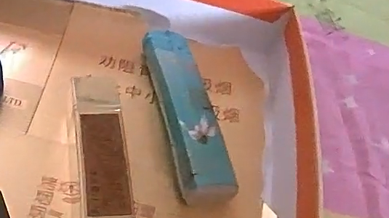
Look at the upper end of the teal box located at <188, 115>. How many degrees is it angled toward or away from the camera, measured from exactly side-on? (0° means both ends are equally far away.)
away by 34°
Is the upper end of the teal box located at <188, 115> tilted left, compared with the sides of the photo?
yes
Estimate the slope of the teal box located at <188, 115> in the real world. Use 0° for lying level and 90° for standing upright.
0°
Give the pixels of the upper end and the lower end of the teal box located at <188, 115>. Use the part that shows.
<158, 27> and <212, 204>
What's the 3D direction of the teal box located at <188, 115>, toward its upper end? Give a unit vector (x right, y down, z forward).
(-0.28, -0.79, 0.55)
